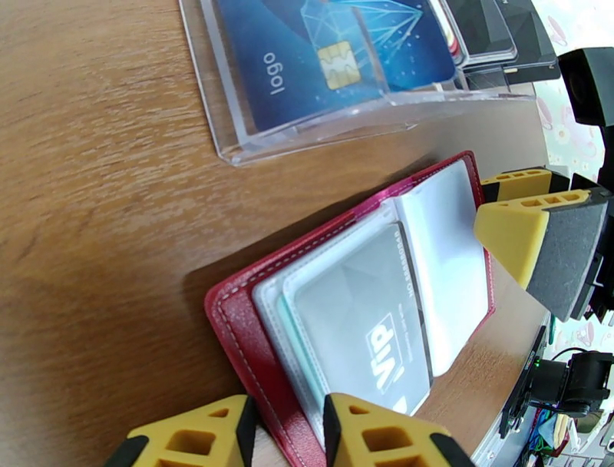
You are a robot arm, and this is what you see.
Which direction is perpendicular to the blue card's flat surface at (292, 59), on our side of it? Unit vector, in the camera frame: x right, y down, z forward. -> x=-0.49, y=0.26, z=-0.83
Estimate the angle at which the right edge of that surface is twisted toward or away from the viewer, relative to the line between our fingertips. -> 32° toward the viewer
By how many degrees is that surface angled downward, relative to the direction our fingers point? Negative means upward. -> -8
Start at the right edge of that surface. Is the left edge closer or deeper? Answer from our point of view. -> Deeper
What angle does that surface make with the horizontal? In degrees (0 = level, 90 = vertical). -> 69°
